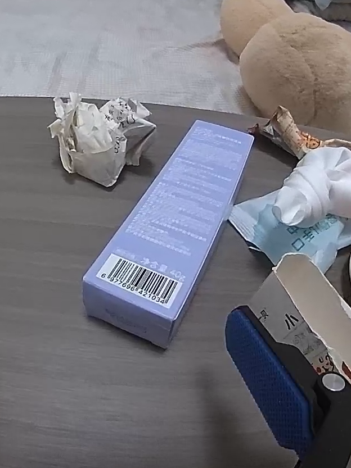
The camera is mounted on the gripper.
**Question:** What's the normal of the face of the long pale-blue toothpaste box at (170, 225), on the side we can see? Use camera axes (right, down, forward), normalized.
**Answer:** x=0.10, y=-0.65, z=-0.75

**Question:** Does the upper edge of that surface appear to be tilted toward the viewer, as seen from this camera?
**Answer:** no

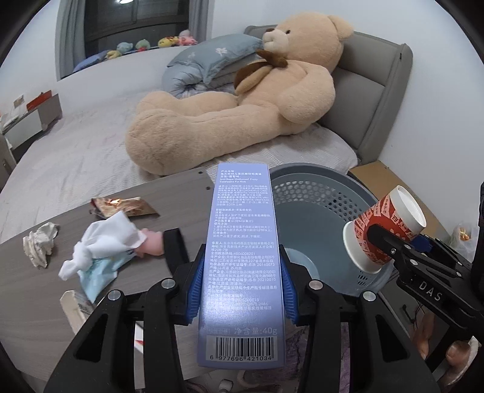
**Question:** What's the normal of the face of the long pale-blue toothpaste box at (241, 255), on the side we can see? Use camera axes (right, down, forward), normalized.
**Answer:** x=0.02, y=-0.68, z=-0.73

